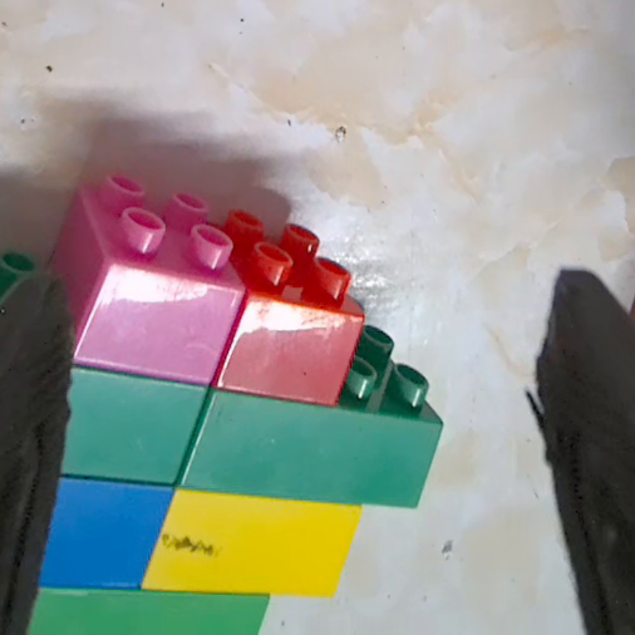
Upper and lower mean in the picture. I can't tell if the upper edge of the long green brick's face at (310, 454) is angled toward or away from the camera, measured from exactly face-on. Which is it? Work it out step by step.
Normal (right, down, forward): (0.46, 0.48, -0.75)
Result: toward
